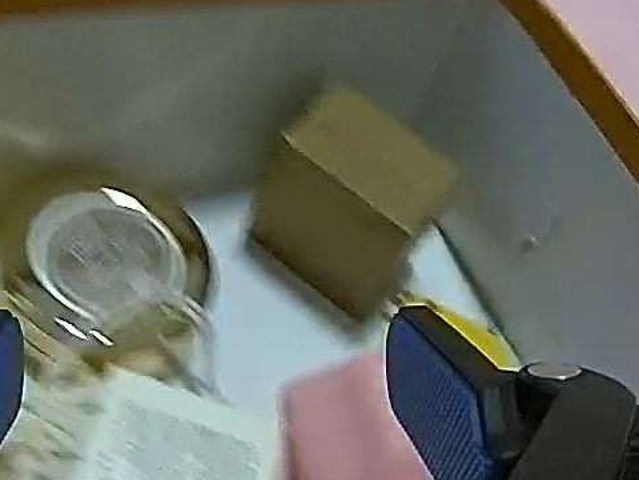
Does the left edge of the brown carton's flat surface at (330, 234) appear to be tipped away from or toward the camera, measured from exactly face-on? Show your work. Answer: Normal (right, down, forward): x=-0.53, y=0.54, z=-0.65
Result: away
